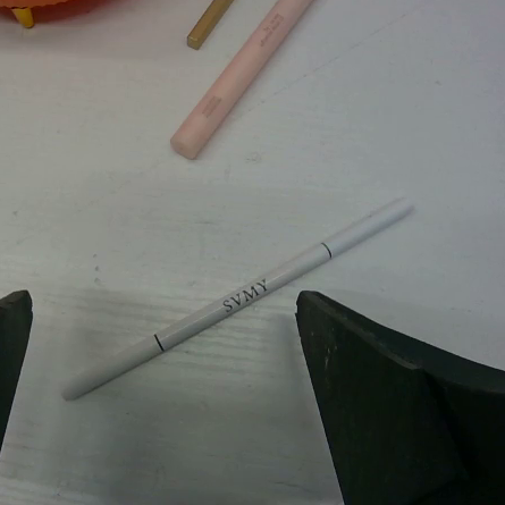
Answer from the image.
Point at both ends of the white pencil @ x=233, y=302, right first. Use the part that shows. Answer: x=411, y=204 and x=62, y=395
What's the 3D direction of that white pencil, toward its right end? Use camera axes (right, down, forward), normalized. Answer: (0.85, -0.47, 0.23)
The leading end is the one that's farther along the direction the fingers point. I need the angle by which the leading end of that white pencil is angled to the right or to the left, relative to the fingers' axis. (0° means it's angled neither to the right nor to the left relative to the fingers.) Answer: 66° right
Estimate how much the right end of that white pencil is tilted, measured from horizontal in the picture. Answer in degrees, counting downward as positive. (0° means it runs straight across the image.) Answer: -29
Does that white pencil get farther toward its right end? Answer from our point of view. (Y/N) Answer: Y
